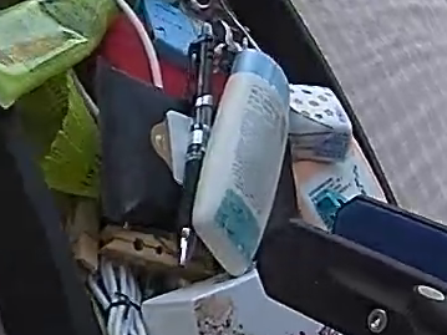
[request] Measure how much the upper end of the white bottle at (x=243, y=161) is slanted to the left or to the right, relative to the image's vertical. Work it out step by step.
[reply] Ends: upper (x=264, y=51); lower (x=215, y=270)
Result: 13 degrees right
